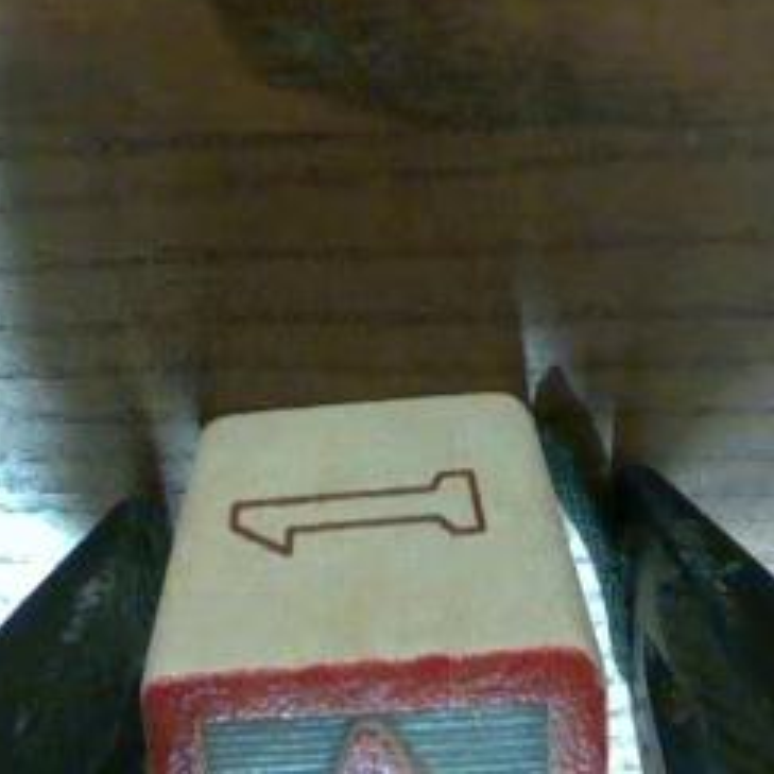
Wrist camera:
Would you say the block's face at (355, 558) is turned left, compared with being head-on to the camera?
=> Yes
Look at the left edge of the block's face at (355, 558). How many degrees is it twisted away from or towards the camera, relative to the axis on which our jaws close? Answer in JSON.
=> {"direction": "away", "degrees": 6}
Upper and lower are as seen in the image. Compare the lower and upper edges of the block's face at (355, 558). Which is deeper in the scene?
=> The upper edge
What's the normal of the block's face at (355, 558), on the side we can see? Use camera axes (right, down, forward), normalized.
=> [-0.09, -0.82, -0.57]
